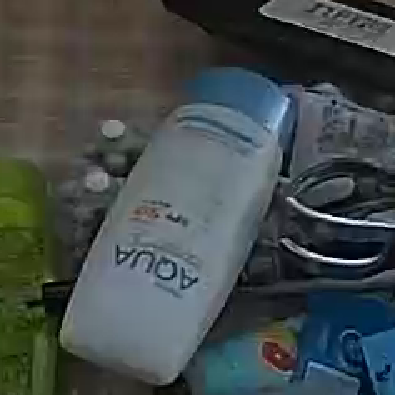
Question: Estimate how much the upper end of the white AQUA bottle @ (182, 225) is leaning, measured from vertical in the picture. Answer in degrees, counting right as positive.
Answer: 25

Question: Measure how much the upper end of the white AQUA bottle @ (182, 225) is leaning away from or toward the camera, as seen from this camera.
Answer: Away from the camera by 44°.

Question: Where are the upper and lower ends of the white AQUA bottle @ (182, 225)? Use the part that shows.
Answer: (251, 71) and (112, 377)

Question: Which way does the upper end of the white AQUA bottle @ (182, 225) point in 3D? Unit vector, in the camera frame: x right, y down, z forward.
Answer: [0.29, -0.65, 0.70]

